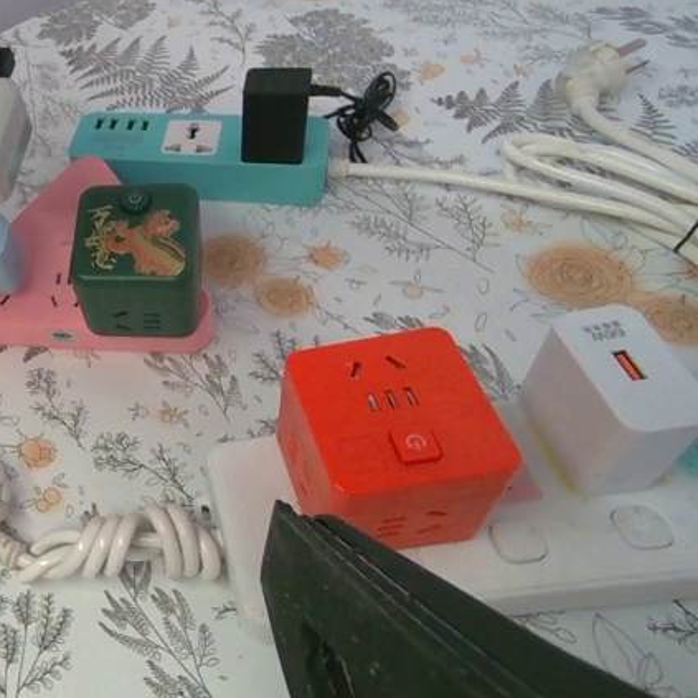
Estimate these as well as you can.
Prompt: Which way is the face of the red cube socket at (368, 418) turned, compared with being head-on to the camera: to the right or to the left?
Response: to the right

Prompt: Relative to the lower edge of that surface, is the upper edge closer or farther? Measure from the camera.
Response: farther

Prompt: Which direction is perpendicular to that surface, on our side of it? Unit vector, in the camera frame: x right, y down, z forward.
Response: x=0.12, y=-0.58, z=-0.80

